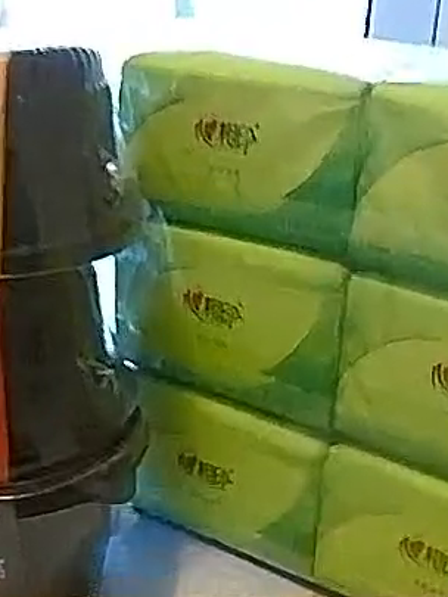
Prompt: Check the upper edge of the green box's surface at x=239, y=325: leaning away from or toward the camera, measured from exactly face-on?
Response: Toward

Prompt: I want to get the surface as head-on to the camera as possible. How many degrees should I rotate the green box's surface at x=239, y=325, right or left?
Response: Turn it 39 degrees right

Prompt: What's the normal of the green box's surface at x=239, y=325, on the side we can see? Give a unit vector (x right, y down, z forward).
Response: x=-0.62, y=0.25, z=-0.75

